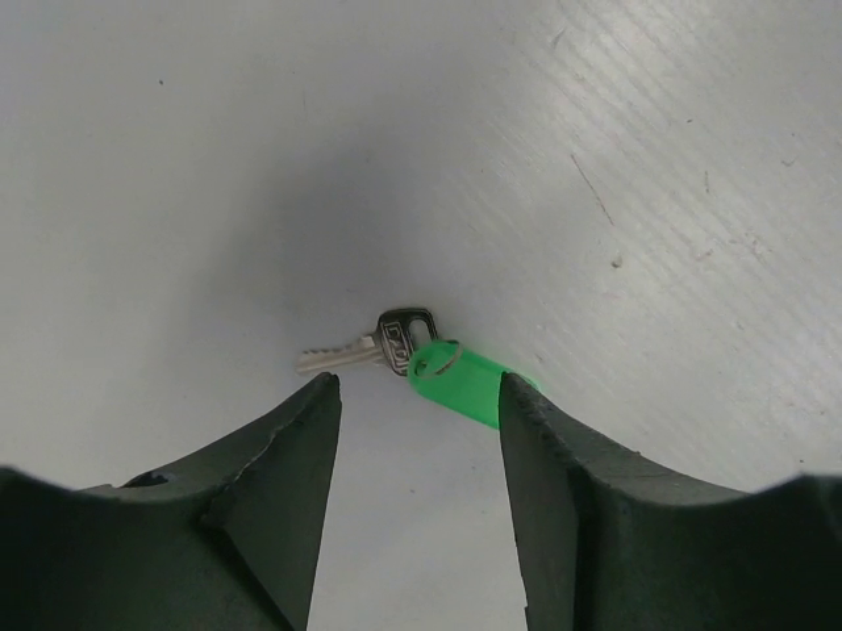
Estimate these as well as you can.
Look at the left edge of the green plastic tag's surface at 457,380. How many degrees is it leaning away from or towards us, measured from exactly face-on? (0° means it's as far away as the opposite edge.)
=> 1 deg away
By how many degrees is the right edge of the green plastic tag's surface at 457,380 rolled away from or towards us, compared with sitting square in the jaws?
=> 3 deg towards
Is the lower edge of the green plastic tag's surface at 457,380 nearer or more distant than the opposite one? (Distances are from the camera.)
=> More distant
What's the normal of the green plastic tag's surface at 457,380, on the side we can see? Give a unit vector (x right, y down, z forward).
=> [-0.08, 0.37, -0.93]
